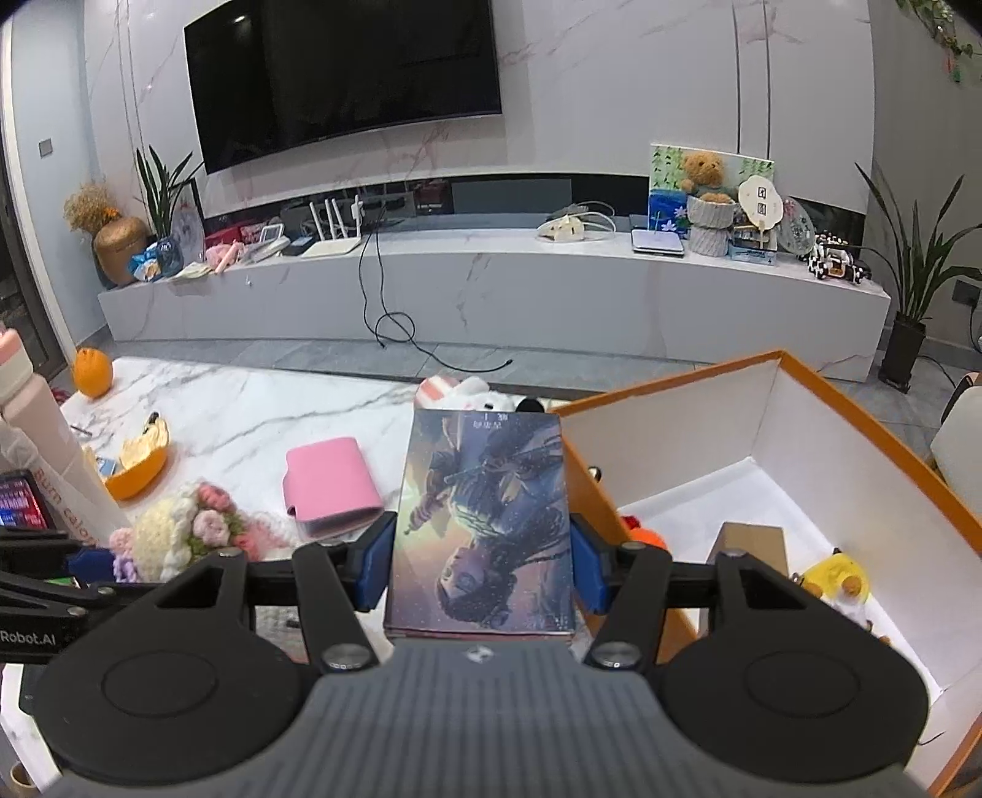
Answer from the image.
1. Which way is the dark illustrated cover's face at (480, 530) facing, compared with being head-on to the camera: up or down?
up
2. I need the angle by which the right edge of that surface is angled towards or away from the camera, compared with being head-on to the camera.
1° away
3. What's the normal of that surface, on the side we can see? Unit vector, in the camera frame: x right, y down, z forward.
(0.03, -0.69, -0.73)
